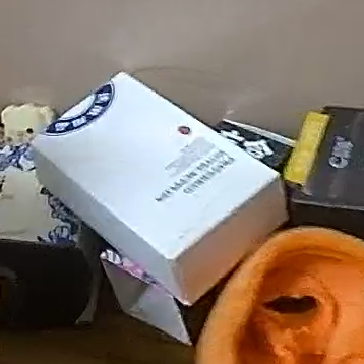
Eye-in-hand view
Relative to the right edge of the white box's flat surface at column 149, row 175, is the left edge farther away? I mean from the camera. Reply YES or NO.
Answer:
YES
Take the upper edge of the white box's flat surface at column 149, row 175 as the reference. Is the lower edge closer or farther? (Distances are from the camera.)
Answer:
Closer
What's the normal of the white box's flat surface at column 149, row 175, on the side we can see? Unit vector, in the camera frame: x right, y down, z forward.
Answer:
(-0.28, -0.65, -0.70)
